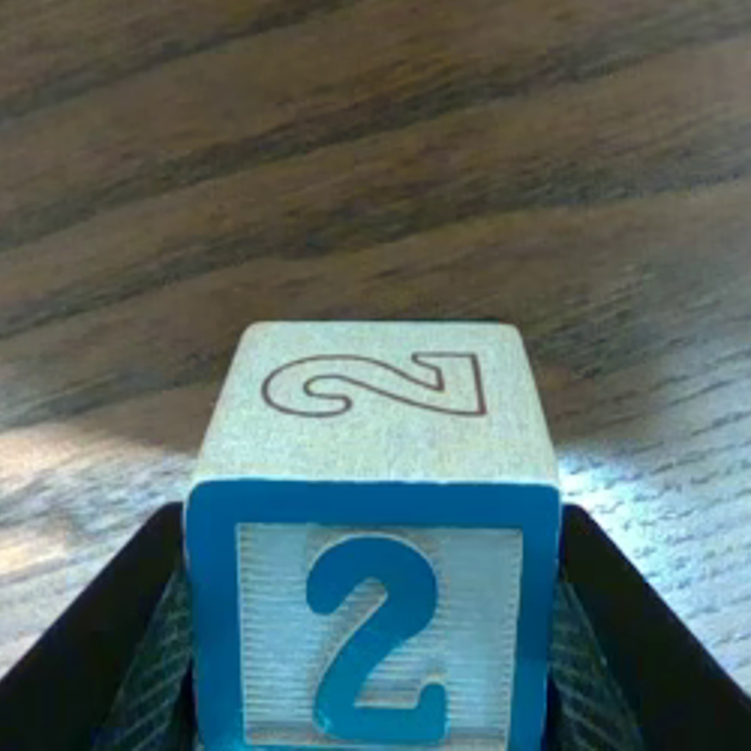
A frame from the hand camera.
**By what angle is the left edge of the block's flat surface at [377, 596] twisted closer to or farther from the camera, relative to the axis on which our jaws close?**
0°

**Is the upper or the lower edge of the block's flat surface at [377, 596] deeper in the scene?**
lower

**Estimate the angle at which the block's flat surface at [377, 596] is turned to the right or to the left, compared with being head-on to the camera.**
0°

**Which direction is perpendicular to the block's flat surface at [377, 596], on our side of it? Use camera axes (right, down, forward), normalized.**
(0.01, 0.36, -0.93)

